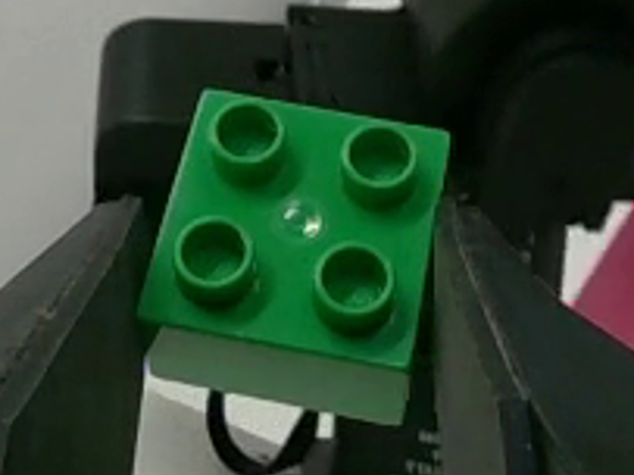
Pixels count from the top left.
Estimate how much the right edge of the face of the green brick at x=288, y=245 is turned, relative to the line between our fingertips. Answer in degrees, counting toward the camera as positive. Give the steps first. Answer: Normal (right, down, forward): [0.04, -0.36, -0.93]
Line between the fingertips: [1.00, -0.01, -0.02]
Result: -3
